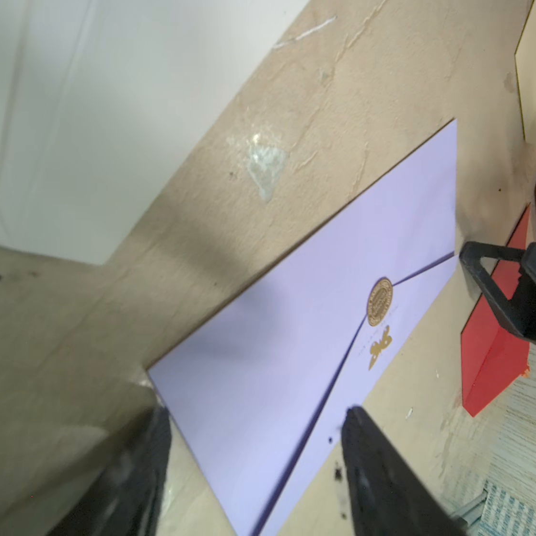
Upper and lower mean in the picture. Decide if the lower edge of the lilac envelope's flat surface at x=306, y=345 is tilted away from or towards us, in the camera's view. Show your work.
Normal (right, down, forward): x=0.66, y=0.25, z=-0.71
Result: Away.

